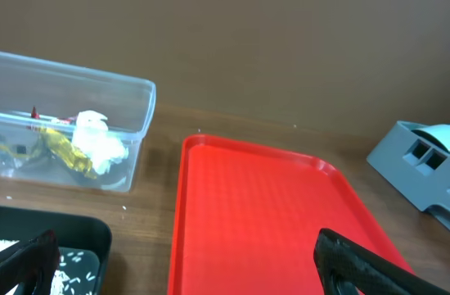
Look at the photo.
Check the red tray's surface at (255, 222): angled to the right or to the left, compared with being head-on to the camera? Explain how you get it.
Normal (right, down, forward): (0.28, -0.82, -0.50)
Result: To the right.
